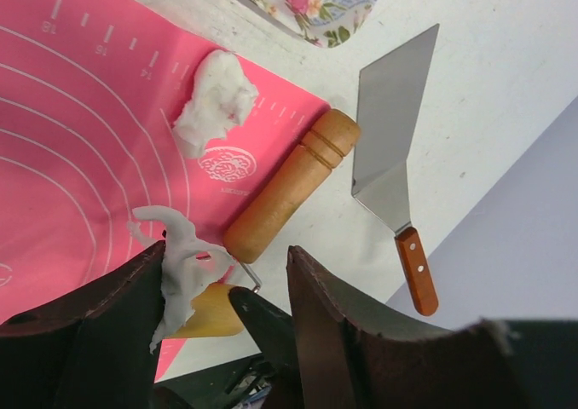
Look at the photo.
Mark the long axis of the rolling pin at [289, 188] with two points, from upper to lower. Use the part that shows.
[349, 117] and [232, 255]

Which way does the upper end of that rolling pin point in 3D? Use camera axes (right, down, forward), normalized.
x=0.64, y=-0.75, z=-0.15

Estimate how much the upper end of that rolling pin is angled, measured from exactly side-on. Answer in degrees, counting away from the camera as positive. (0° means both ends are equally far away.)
-7

